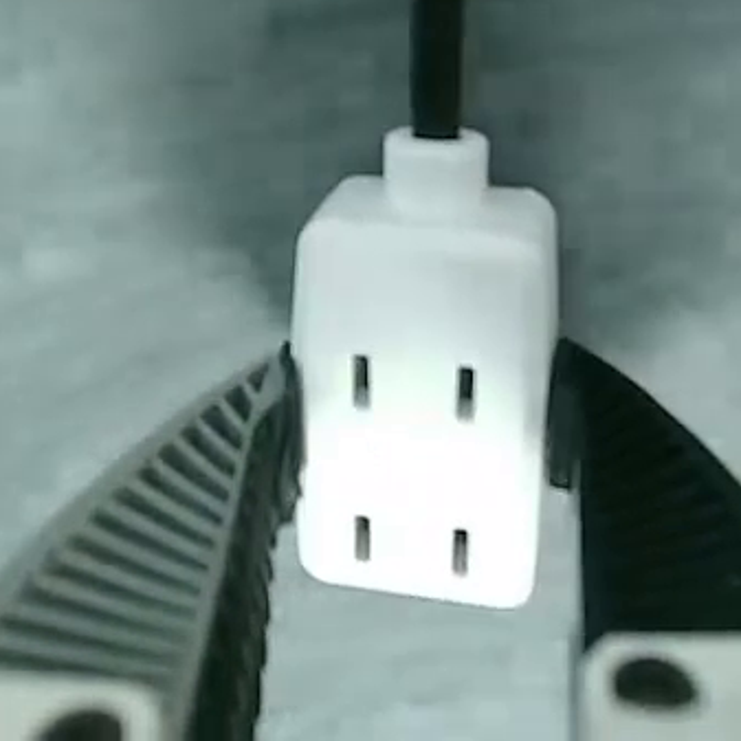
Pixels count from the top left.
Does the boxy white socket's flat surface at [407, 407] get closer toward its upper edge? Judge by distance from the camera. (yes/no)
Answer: Yes
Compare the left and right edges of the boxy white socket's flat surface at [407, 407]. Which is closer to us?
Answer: Right
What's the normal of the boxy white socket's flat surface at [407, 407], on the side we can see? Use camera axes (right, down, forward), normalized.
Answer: x=-0.20, y=0.42, z=-0.89
